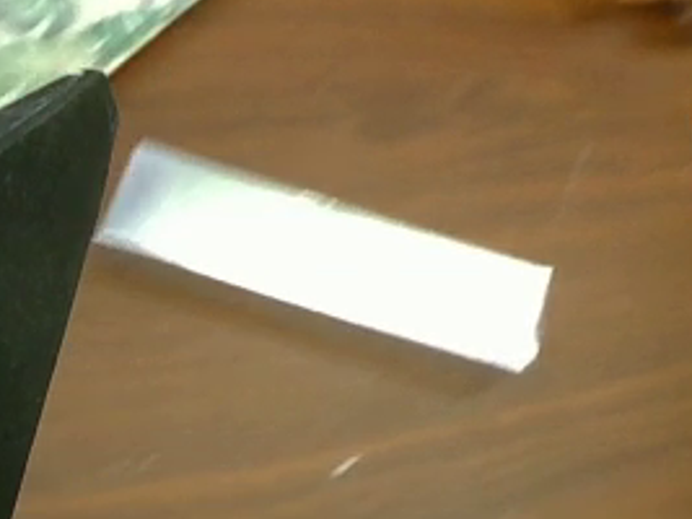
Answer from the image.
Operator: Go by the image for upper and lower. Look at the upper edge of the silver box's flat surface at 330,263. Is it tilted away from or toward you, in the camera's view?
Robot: Away from me
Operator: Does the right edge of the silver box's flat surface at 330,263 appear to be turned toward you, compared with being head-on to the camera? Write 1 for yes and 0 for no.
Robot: 0
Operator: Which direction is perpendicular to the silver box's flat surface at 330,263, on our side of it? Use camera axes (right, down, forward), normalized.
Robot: [0.19, -0.20, -0.96]
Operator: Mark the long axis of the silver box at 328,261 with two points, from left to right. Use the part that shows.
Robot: 112,189 and 543,331
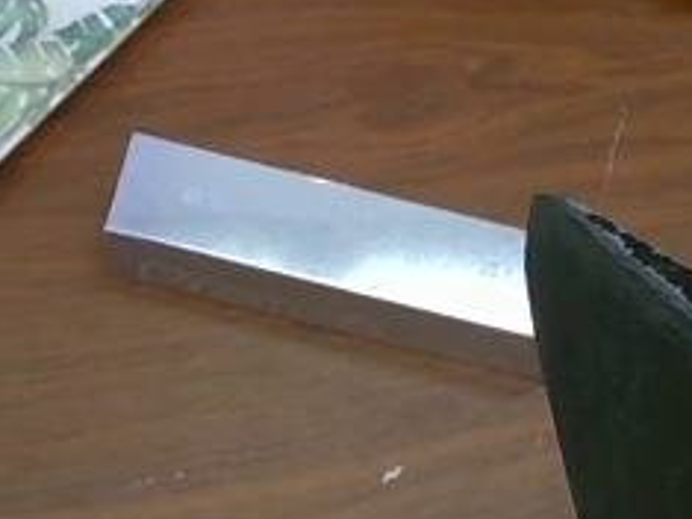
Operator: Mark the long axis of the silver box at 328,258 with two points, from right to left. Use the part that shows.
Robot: 552,314 and 112,204
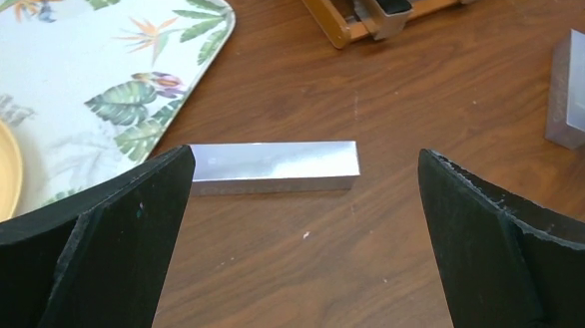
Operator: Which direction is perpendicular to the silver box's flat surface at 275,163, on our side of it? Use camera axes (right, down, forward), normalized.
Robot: [0.09, -0.33, -0.94]
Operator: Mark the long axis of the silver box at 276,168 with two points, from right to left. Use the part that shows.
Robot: 358,168 and 190,168
